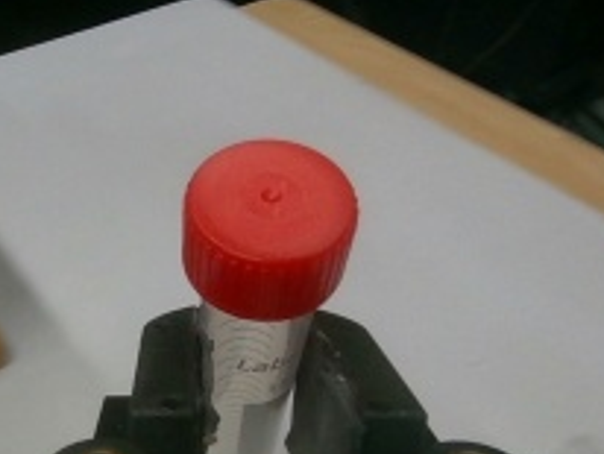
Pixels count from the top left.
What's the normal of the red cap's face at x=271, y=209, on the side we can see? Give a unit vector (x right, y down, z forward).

[0.17, -0.60, -0.78]

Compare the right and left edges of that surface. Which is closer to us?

The left edge

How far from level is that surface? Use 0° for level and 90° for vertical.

13 deg

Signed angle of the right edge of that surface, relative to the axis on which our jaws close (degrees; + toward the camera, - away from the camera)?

-1

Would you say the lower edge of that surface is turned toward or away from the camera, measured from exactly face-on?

Toward the camera

